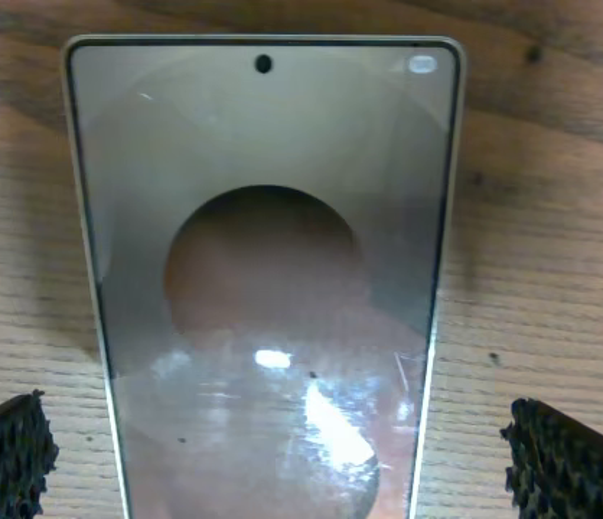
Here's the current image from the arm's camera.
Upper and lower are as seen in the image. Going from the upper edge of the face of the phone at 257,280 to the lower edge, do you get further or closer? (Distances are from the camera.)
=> Further.
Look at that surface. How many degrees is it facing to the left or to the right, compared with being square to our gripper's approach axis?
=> 4 degrees to the right.
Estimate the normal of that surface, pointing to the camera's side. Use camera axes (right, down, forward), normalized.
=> x=0.08, y=0.34, z=-0.94
